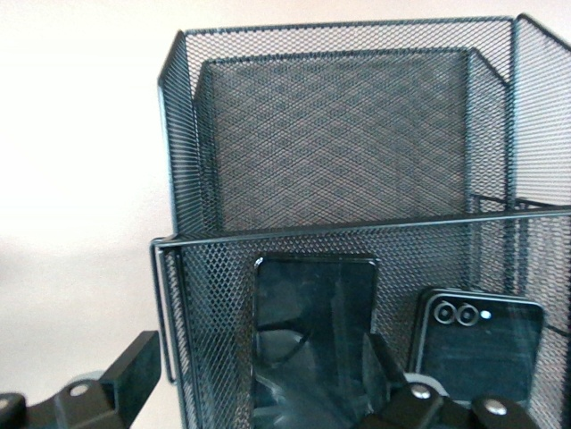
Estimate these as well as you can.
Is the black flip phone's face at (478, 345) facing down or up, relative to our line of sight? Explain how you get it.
Normal (right, down, forward): [0.00, 0.09, -1.00]
Result: Down.

